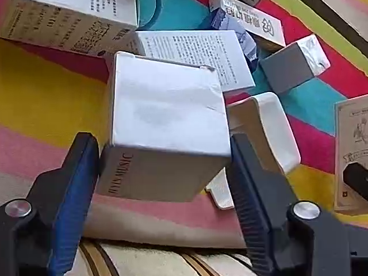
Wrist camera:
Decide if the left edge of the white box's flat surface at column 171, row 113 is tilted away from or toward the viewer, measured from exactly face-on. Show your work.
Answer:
Normal (right, down, forward): x=0.27, y=-0.35, z=-0.90
Result: toward the viewer
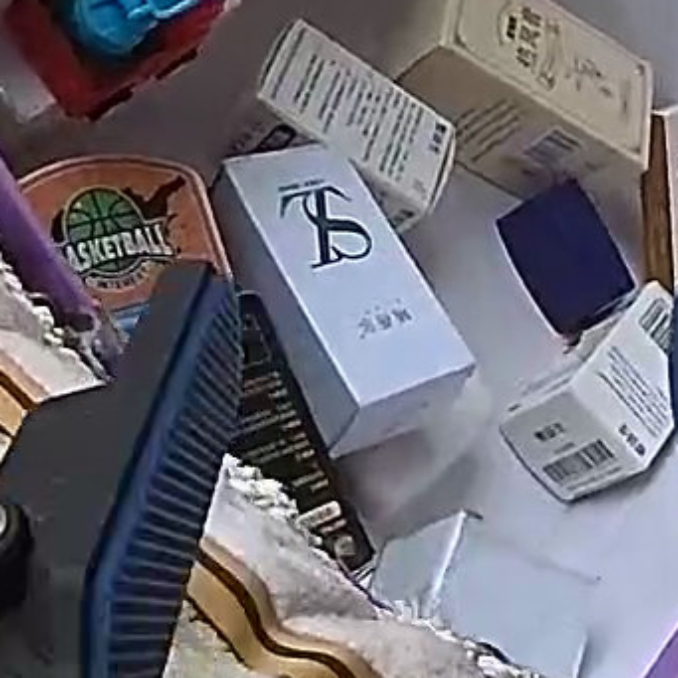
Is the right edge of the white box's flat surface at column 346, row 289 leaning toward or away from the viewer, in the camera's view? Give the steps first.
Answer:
Normal (right, down, forward): x=0.35, y=-0.47, z=-0.81
Result: away from the viewer
